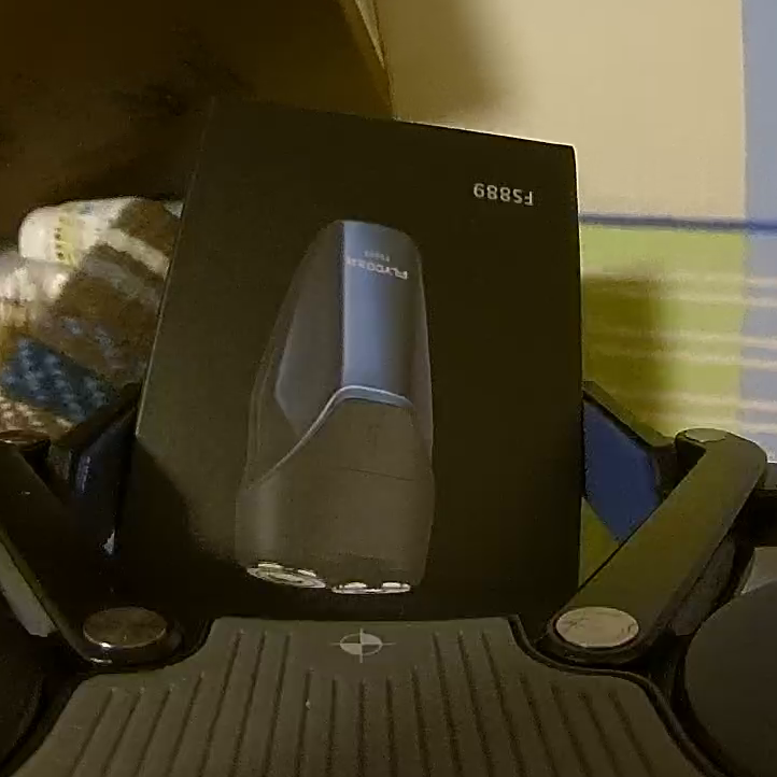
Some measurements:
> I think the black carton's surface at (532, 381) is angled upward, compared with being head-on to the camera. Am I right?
Yes.
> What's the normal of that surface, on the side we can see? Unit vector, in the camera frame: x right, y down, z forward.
(0.10, -0.26, -0.96)
